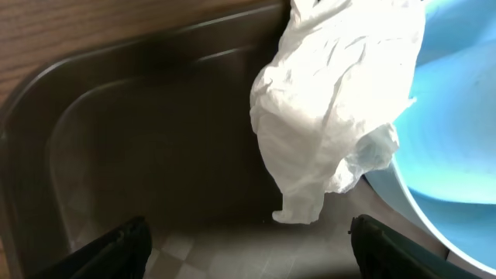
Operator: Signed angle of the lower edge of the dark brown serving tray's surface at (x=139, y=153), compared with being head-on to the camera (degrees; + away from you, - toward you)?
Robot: -3
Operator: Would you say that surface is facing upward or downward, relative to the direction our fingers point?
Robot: upward
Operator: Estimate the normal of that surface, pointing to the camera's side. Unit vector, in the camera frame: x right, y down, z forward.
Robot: [0.10, -0.10, -0.99]
